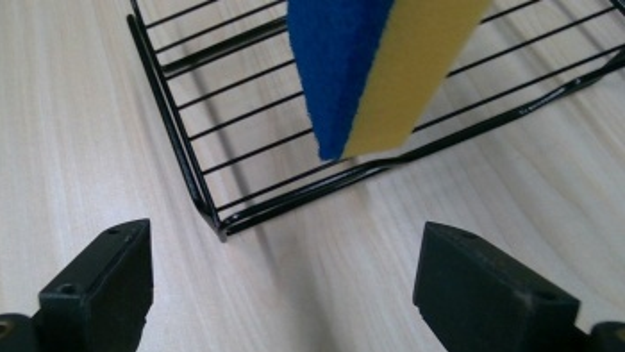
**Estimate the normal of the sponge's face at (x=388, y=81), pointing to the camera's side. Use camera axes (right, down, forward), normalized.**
x=0.21, y=0.90, z=-0.38

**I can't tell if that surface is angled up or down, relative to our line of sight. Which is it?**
Down.

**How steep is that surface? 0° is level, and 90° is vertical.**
89 degrees.

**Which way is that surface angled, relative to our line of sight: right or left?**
Right.

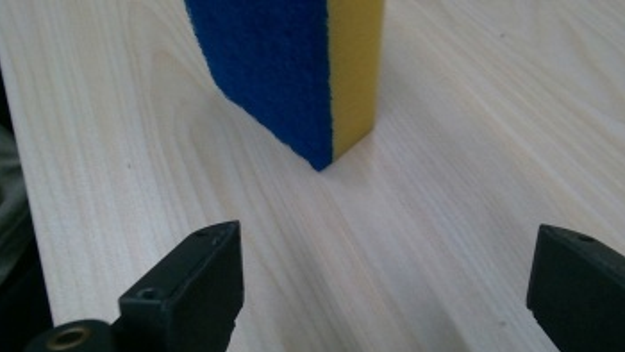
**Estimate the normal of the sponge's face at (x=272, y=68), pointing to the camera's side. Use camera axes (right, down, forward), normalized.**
x=-0.69, y=0.61, z=-0.38

